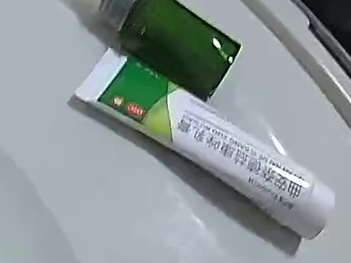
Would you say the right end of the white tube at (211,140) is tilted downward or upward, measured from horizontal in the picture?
Downward

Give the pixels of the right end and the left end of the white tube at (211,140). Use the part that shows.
(326,223) and (86,67)

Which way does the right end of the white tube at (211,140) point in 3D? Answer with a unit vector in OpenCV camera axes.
[0.87, 0.50, -0.04]

